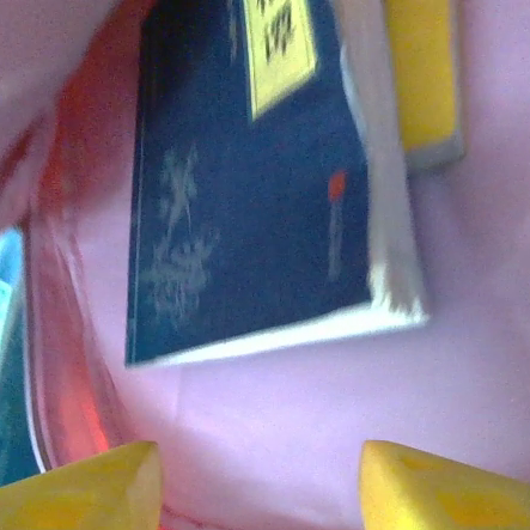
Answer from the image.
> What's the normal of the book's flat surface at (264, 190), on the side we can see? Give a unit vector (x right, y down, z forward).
[-0.69, -0.16, -0.71]
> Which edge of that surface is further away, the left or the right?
Left
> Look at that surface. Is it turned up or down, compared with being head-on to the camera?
Up
